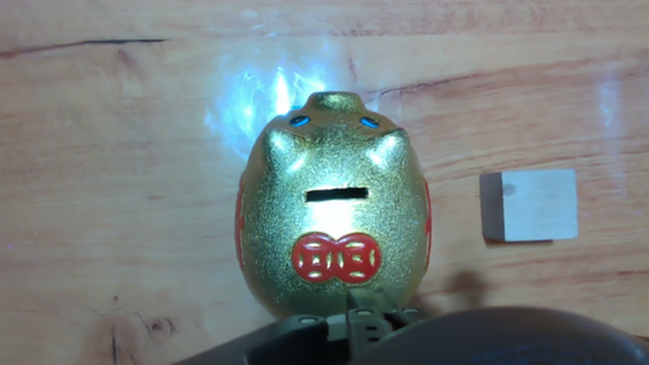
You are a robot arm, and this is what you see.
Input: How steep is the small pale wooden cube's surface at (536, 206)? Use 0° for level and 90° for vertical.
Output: 1°.
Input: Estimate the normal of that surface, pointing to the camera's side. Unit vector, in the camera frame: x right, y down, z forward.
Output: [0.05, -0.03, -1.00]
